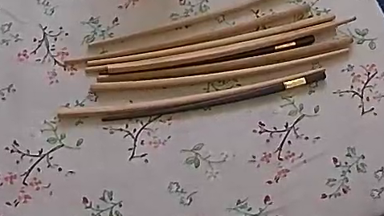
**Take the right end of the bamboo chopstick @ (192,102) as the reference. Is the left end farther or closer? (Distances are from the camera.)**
closer

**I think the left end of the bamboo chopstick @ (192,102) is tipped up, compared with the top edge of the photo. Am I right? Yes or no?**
no

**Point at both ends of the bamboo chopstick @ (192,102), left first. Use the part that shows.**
(57,115) and (325,73)

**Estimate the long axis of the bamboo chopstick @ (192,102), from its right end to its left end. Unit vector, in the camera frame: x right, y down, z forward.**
[-0.97, 0.16, -0.18]

